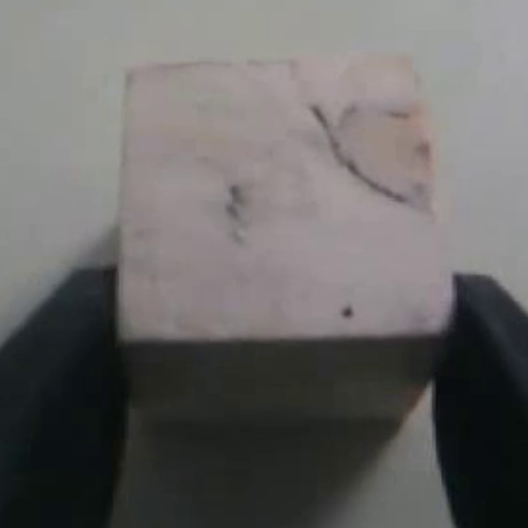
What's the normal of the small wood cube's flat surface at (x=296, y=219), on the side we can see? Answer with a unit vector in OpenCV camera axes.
[0.02, -0.28, -0.96]
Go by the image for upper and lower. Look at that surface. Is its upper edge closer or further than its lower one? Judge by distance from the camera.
further
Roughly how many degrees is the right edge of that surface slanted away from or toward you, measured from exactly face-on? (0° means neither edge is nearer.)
away by 3°
